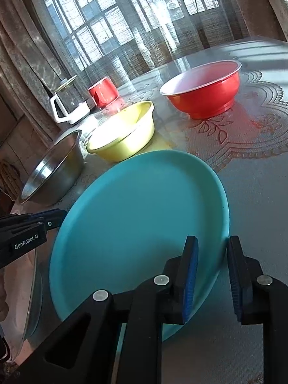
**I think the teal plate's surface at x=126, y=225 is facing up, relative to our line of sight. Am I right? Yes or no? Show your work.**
Normal (right, down, forward): [-0.55, -0.57, -0.61]
Result: yes

